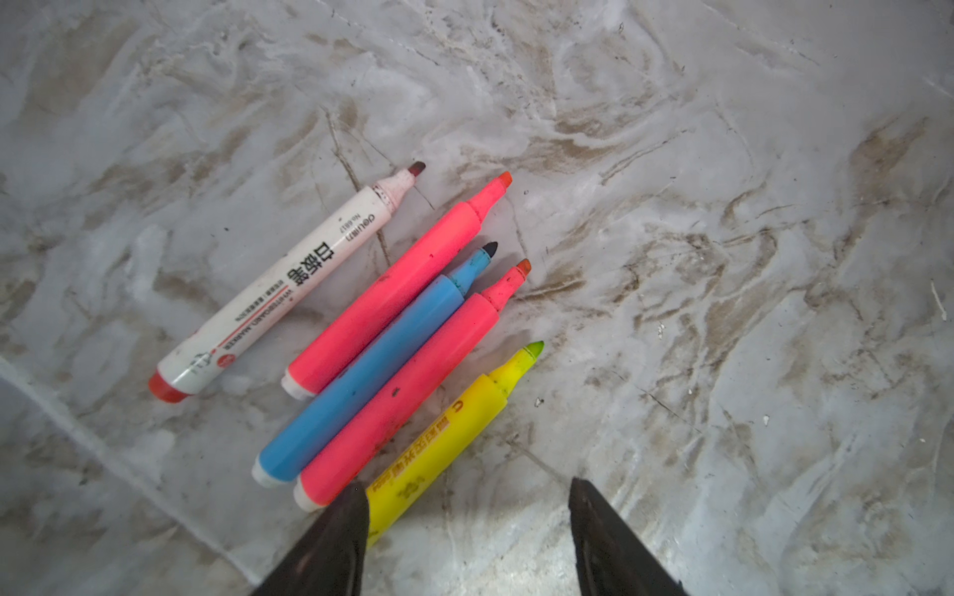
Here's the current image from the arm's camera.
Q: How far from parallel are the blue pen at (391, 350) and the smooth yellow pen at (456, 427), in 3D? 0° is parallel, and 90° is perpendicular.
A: 3°
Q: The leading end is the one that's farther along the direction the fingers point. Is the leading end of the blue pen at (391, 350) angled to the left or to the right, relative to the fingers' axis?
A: Right
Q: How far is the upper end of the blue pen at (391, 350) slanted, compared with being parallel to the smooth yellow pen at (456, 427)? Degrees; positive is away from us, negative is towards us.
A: 0
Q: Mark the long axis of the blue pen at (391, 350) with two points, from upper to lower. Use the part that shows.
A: (496, 242) and (260, 484)
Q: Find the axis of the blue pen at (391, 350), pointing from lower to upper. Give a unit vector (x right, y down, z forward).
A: x=0.70, y=-0.69, z=0.21
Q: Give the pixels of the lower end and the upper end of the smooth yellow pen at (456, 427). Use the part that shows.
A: (357, 530) and (541, 340)
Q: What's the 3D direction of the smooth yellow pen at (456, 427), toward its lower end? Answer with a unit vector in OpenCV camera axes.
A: x=-0.73, y=0.65, z=-0.21
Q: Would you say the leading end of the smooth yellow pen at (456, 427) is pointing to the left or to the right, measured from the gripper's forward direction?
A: Right
